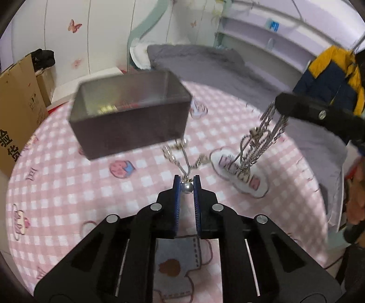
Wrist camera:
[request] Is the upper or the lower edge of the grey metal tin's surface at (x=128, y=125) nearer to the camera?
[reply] The upper edge.
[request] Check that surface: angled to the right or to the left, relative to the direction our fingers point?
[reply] To the right.
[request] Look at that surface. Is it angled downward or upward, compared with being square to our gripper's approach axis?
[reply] Downward.
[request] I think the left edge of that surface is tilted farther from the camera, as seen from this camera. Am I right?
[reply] No.
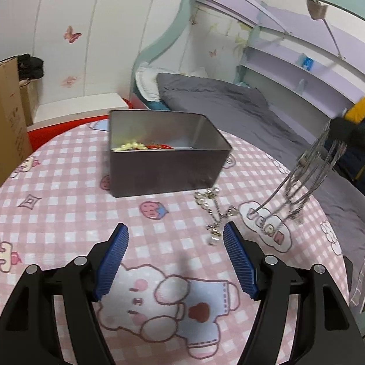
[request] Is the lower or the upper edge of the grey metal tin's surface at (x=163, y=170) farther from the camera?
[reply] The lower edge.
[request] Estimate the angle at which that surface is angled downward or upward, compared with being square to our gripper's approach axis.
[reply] 33° downward.
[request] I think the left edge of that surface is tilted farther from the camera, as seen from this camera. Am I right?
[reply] No.
